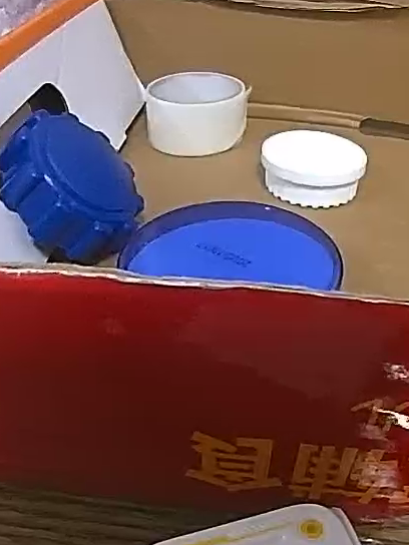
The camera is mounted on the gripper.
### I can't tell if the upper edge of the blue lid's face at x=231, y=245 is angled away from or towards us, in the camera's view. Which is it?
Away from us.

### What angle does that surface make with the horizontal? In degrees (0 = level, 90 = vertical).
2°.

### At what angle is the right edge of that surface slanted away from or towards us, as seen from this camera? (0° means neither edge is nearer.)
0°.

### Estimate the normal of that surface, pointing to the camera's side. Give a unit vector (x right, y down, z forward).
x=-0.04, y=-0.78, z=-0.63

